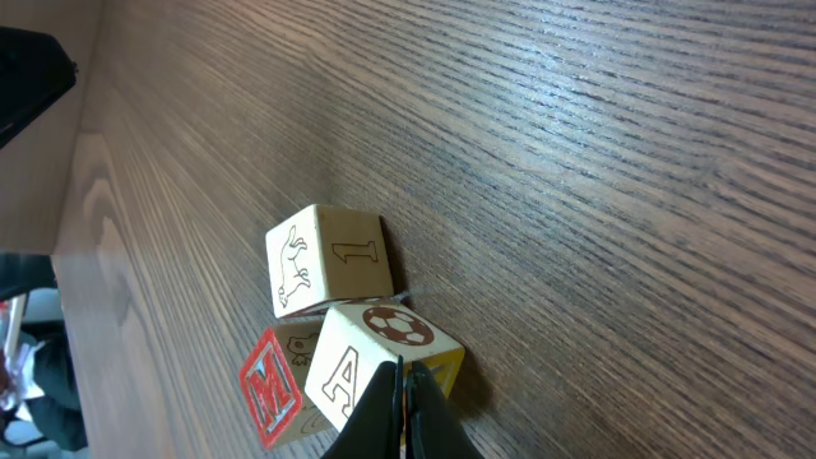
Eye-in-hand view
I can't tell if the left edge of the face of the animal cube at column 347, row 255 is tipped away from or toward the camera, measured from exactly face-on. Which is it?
Toward the camera.
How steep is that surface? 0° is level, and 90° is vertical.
86°.
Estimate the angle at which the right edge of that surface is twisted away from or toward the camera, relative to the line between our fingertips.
Away from the camera by 42°.
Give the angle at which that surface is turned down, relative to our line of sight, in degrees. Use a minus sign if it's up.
-21
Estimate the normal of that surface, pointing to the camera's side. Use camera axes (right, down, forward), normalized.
[0.67, -0.33, -0.66]
